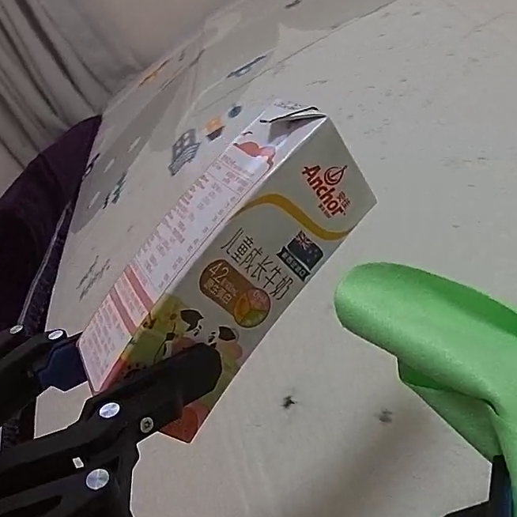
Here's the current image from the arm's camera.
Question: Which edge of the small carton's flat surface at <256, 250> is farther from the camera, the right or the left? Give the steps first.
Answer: Normal (right, down, forward): x=0.45, y=0.37, z=-0.81
Result: The right edge

